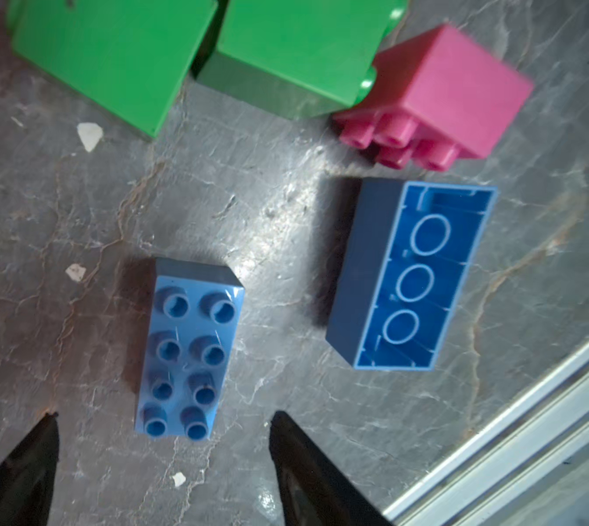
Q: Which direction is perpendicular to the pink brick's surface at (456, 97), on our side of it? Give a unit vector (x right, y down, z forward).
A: (0.39, 0.35, -0.85)
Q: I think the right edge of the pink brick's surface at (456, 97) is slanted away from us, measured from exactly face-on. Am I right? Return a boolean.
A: true
